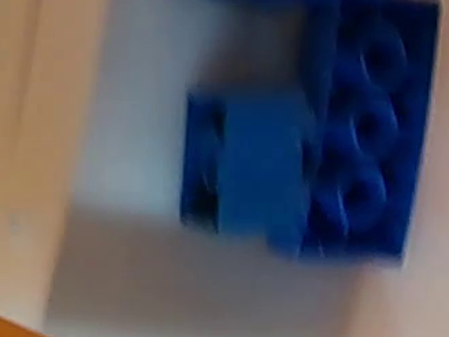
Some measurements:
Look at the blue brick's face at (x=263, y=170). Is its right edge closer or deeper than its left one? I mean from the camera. deeper
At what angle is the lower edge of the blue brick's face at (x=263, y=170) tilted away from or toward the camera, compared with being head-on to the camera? away from the camera by 5°
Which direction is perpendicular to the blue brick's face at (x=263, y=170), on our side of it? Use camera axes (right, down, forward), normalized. x=0.29, y=0.07, z=-0.96
